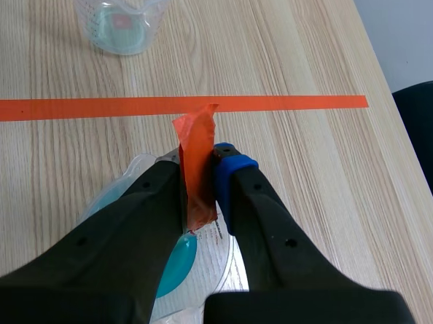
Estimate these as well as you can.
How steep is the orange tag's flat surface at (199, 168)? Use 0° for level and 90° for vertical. 42 degrees
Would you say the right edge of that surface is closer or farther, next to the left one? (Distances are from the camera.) farther
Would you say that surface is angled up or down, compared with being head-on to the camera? down
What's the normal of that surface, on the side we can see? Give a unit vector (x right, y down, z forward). (0.77, 0.18, -0.61)
